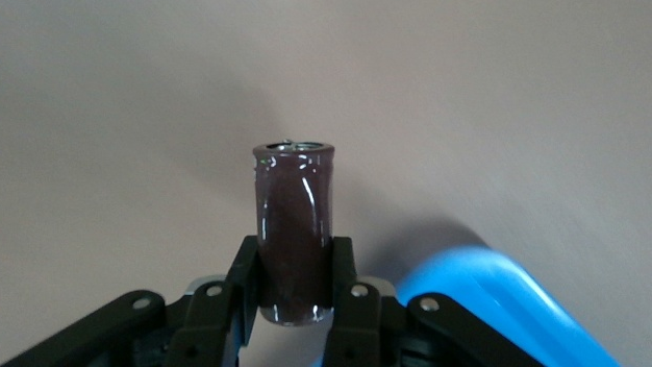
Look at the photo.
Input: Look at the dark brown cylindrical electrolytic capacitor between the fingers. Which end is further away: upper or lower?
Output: Lower
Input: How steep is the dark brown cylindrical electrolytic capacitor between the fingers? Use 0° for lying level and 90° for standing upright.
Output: 0 deg
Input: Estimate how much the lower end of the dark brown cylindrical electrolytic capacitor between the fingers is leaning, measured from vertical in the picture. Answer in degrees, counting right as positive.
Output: 1
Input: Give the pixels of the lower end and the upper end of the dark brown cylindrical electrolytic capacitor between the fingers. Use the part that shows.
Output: (296, 324) and (294, 141)
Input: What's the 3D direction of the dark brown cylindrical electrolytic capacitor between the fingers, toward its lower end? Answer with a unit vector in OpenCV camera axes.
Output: x=0.00, y=0.98, z=0.21
